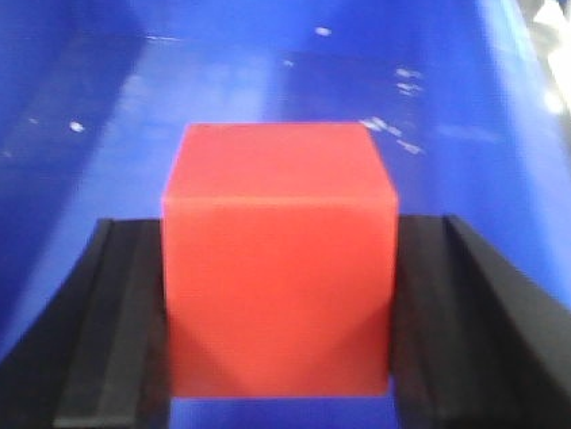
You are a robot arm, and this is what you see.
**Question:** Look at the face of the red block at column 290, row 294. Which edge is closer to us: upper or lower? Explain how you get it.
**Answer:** Normal (right, down, forward): x=0.05, y=0.54, z=-0.84
Result: Upper

